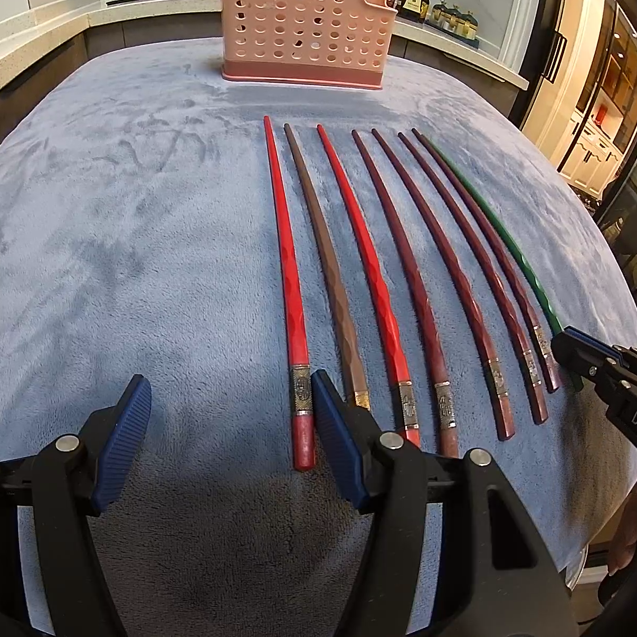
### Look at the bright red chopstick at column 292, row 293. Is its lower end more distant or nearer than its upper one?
Nearer

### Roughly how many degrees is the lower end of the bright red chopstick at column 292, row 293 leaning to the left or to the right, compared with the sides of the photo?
Right by 6 degrees

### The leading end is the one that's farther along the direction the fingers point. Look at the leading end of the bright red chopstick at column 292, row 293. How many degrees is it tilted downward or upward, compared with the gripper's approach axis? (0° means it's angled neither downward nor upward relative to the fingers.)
Up by 42 degrees

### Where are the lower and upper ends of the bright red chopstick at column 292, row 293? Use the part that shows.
column 305, row 471 and column 265, row 116

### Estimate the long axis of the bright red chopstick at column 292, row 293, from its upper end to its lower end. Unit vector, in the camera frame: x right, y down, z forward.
[0.13, 0.88, -0.46]

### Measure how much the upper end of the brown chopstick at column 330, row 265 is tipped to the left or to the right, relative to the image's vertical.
Left by 14 degrees

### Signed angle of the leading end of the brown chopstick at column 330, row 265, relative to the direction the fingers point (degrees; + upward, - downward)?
42

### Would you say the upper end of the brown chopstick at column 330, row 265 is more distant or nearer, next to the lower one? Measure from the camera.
More distant

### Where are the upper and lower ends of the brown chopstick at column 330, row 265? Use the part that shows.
column 286, row 123 and column 358, row 411

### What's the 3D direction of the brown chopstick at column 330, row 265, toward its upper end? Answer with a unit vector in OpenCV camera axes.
[-0.16, -0.88, 0.46]

